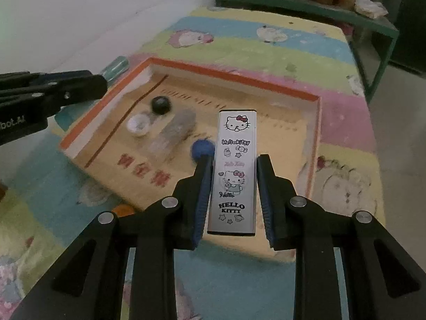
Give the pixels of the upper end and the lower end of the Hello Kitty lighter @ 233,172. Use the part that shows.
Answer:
236,109 and 230,235
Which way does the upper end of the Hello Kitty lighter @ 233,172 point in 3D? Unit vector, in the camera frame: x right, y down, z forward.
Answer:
(0.10, -0.92, 0.37)
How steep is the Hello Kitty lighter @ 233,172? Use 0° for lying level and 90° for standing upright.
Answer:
11°.
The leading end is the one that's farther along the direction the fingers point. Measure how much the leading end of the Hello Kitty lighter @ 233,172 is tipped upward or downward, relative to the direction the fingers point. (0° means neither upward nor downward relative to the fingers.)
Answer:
38° up.
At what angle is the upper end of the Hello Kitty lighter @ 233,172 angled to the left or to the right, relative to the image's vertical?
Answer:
3° right.
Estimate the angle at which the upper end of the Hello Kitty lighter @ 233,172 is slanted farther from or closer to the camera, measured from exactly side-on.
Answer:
21° farther.
